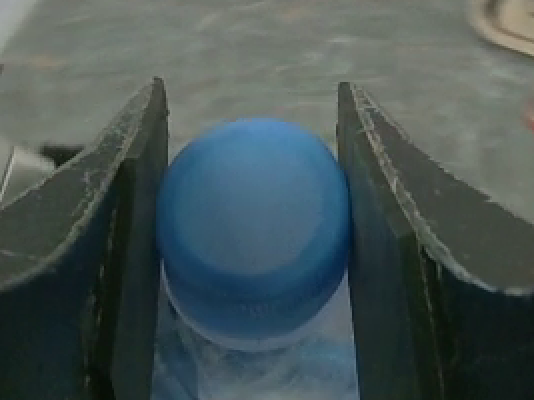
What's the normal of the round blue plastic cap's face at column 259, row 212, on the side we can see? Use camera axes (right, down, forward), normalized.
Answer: [-0.02, -0.38, -0.93]
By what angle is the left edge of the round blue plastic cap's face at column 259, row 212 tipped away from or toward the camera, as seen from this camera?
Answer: away by 2 degrees
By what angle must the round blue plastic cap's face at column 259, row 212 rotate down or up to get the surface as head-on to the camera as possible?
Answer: turn it down by 21 degrees
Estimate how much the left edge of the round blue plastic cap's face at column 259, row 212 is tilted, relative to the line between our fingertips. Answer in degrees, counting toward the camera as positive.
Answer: -1
